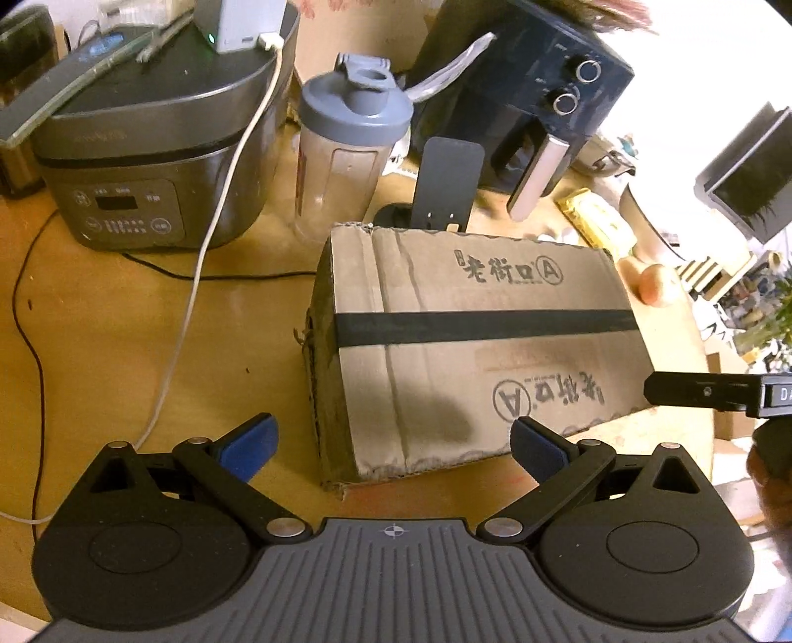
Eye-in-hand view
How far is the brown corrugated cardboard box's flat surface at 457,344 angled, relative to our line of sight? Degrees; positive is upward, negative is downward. 26
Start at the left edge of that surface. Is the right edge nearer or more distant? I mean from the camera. More distant.
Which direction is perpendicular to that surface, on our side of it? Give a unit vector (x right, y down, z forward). (0.28, -0.46, -0.85)
